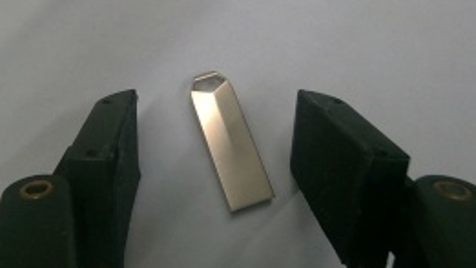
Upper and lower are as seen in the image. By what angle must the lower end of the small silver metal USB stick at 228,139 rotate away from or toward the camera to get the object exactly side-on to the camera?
Turn it 11° away from the camera

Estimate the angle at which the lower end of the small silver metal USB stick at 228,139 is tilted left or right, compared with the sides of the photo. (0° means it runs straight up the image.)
20° right

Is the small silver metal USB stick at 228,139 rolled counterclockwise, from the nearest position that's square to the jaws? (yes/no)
Yes

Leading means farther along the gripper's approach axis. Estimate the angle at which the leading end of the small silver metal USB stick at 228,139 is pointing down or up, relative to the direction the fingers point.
56° up

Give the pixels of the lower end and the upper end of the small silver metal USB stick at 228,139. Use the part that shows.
253,206 and 205,74

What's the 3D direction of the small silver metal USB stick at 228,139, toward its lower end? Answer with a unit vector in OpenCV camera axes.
[0.34, 0.92, -0.19]

